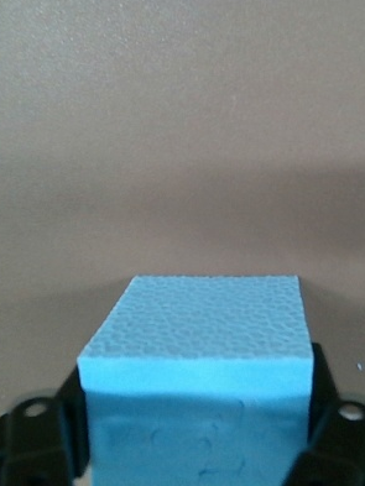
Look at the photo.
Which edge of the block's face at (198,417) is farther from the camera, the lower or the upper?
lower
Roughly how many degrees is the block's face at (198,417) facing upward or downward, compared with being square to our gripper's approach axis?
down by 1 degree
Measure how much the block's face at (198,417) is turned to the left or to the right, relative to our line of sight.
left by 7 degrees
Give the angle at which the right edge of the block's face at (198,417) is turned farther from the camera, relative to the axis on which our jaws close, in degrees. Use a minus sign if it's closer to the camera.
-2
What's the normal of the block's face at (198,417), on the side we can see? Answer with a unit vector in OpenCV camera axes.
[-0.14, 0.24, -0.96]
